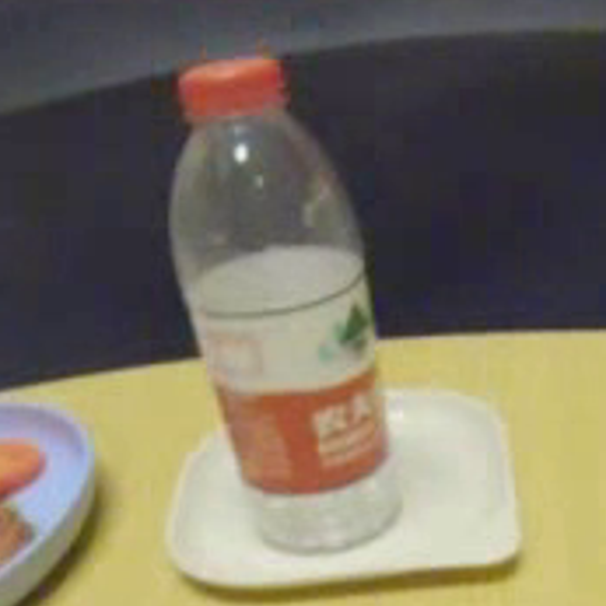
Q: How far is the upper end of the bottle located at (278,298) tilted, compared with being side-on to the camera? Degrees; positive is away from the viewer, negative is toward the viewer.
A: -20
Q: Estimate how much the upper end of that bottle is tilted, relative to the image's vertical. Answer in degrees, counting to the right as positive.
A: -12
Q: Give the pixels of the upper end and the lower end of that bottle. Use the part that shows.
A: (226,58) and (334,550)
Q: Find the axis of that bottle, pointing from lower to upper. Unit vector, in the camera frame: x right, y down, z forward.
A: x=-0.17, y=-0.93, z=-0.33
